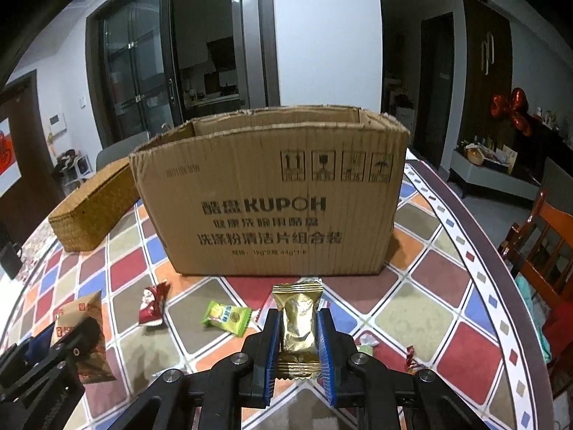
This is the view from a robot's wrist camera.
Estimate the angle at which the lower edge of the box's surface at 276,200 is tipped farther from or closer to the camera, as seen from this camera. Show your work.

Normal (right, down, forward): (-0.07, 0.57, -0.82)
Result: farther by 31°

